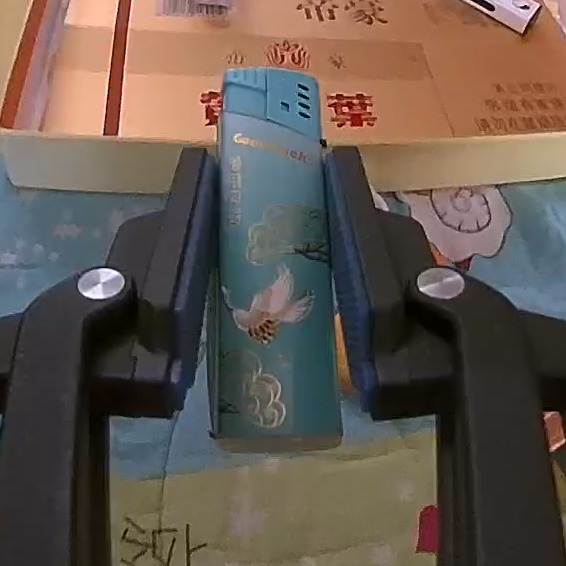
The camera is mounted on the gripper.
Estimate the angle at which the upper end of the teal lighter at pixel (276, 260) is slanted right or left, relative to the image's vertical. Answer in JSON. {"direction": "left", "degrees": 1}
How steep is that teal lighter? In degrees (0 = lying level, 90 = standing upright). 13 deg
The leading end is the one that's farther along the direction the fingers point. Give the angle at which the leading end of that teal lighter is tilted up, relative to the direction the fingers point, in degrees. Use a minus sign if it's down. 35
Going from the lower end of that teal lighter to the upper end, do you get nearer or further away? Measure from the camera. Further away
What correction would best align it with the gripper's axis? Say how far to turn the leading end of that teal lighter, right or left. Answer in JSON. {"turn": "none", "degrees": 0}
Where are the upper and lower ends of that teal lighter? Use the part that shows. (273, 67) and (278, 451)
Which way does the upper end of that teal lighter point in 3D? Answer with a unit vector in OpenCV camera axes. [-0.02, -0.97, 0.24]
